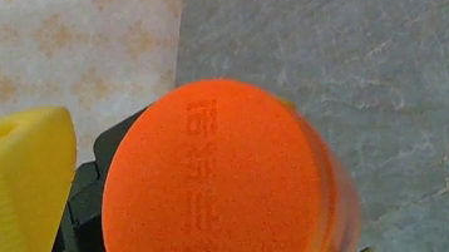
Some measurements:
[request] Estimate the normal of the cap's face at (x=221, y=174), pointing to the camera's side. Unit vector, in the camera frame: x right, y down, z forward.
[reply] x=-0.27, y=-0.22, z=-0.94
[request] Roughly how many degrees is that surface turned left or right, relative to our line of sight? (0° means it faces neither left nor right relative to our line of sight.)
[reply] Left by 16°.
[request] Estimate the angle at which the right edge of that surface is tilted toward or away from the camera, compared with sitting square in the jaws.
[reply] Toward the camera by 10°.
